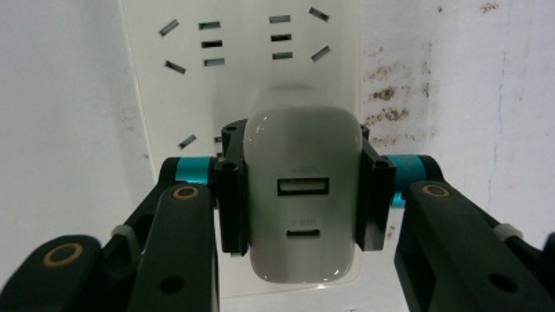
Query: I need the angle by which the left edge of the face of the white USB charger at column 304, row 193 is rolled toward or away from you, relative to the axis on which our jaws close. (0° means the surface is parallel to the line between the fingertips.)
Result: 0°
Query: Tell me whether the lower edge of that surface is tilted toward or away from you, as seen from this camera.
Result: away
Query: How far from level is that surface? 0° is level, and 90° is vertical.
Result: 4°
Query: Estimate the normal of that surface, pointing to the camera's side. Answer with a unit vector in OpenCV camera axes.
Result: [0.06, 0.26, -0.97]
